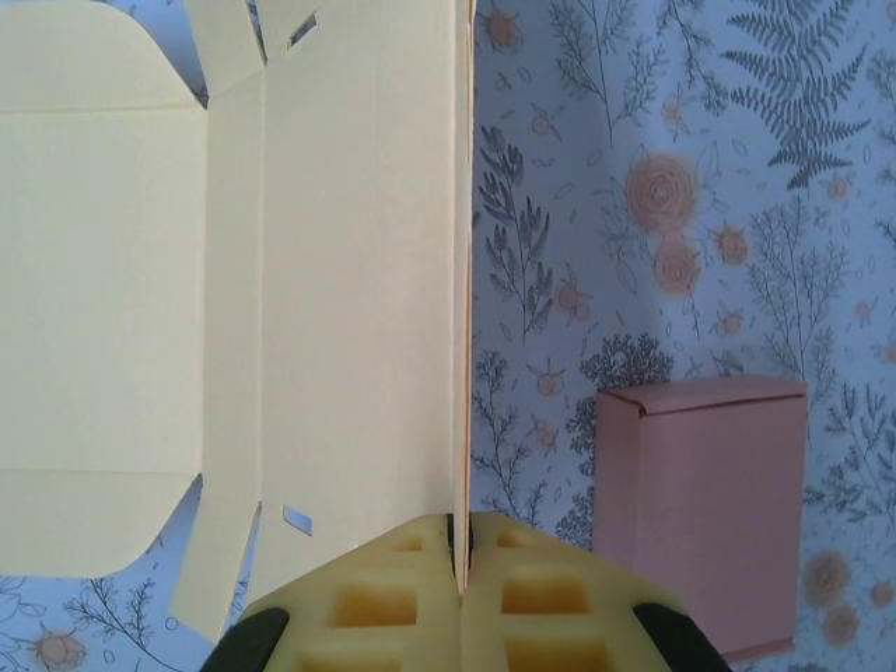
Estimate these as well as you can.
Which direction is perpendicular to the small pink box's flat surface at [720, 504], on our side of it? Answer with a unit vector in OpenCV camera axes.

x=0.23, y=0.11, z=-0.97

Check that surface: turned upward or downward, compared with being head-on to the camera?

downward

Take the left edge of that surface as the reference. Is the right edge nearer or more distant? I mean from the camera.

more distant

